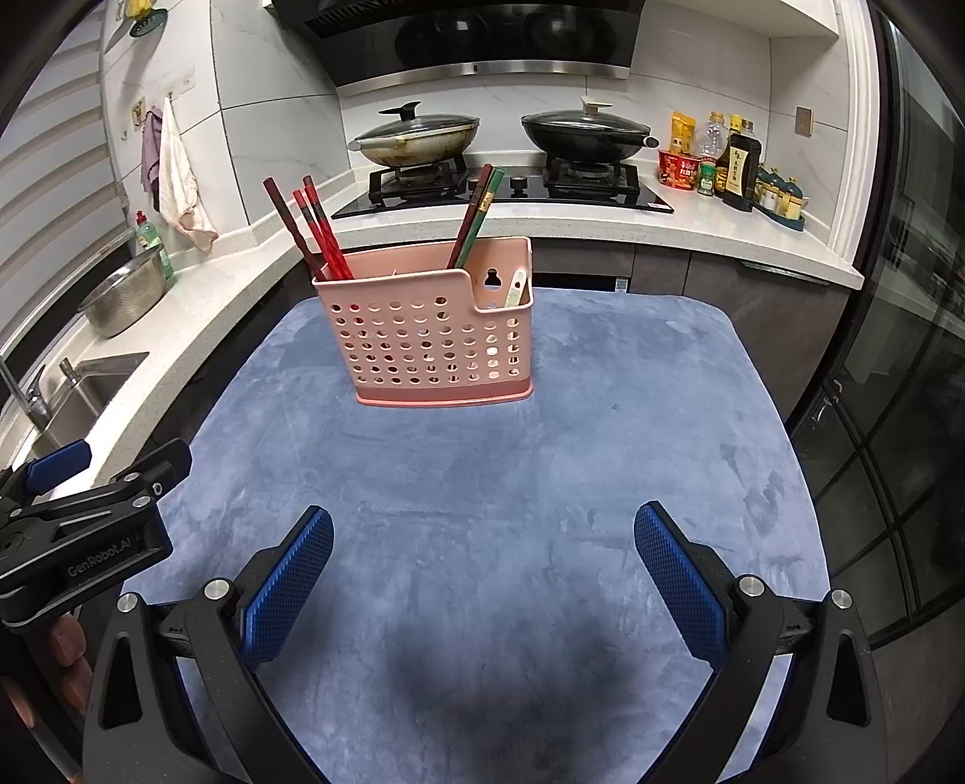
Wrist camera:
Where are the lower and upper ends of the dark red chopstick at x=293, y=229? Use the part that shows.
x=323, y=280 and x=265, y=178

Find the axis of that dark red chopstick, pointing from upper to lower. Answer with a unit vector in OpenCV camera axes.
(0.30, 0.68, 0.67)

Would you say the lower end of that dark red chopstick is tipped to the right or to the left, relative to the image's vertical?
right

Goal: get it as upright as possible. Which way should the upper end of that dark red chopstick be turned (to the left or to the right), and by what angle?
turn it right by 12°

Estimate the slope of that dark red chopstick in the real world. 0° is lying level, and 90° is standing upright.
77°

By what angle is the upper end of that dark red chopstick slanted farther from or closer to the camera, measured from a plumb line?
farther by 7°

